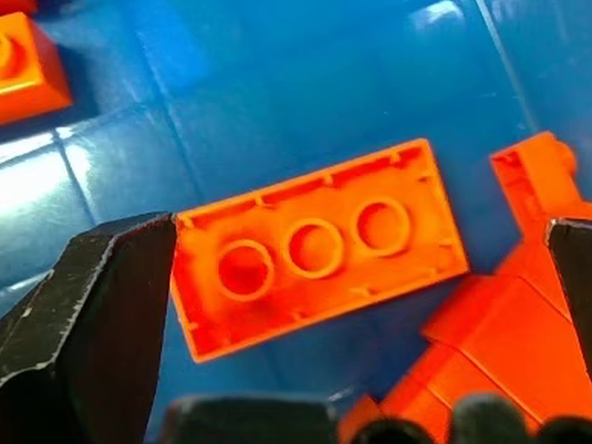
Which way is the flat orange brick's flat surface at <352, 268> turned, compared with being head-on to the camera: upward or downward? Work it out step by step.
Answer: Normal (right, down, forward): [0.02, -0.23, -0.97]
Result: Up
